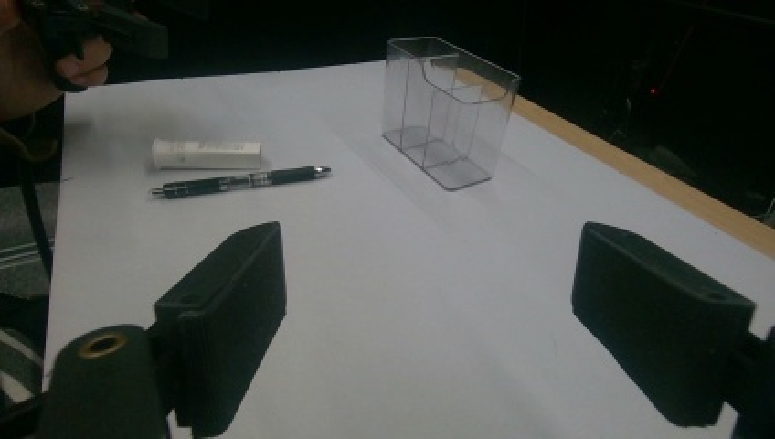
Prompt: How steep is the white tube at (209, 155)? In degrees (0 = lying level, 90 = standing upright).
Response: 3°

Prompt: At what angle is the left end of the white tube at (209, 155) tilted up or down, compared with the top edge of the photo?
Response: 2° up

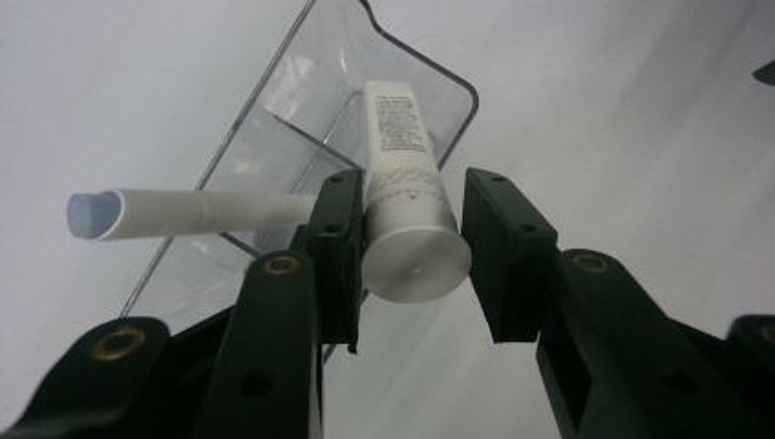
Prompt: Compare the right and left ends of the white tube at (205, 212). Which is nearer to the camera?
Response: left

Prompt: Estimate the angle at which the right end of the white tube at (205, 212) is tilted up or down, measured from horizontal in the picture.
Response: 1° up

